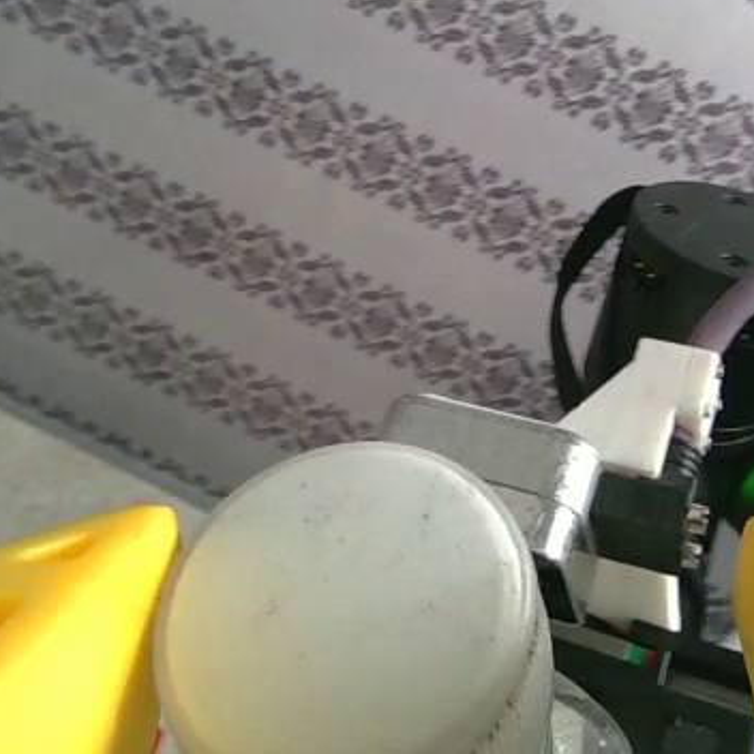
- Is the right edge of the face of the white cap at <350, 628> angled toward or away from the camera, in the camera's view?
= toward
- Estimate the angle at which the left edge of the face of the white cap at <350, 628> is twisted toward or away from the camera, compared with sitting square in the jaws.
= 3 degrees away
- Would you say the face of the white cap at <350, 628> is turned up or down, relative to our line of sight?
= up
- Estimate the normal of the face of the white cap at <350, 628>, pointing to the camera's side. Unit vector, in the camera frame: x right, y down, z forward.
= x=-0.12, y=-0.65, z=-0.75
